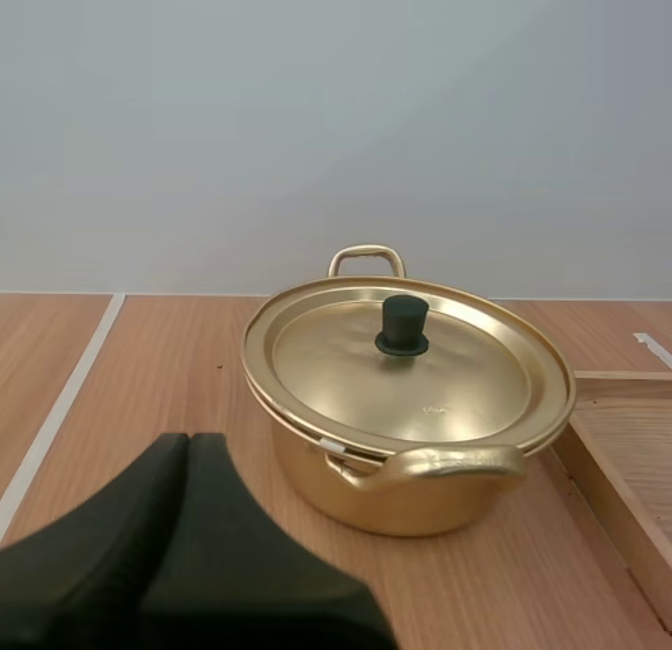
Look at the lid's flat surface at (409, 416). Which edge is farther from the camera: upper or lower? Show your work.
Normal (right, down, forward): (0.08, -0.87, -0.49)
Result: The upper edge.
